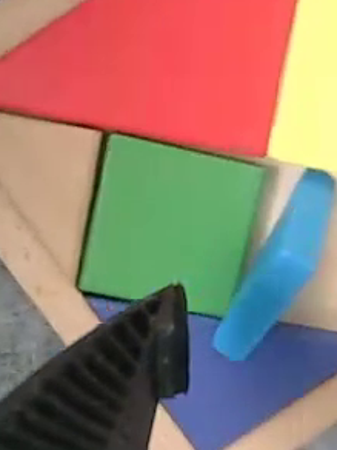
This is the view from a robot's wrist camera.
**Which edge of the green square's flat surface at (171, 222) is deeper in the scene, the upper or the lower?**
lower

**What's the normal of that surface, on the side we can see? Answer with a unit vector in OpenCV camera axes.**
x=-0.01, y=0.17, z=-0.98

